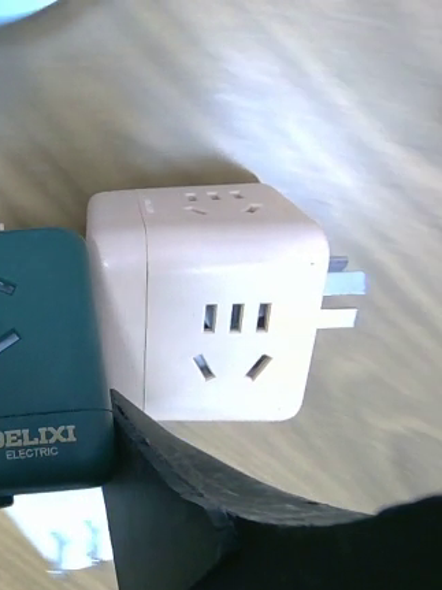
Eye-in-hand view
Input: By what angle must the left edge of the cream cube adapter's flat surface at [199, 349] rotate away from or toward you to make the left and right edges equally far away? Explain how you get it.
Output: Normal (right, down, forward): x=0.27, y=0.32, z=-0.91
Result: turn it away from me by 15°
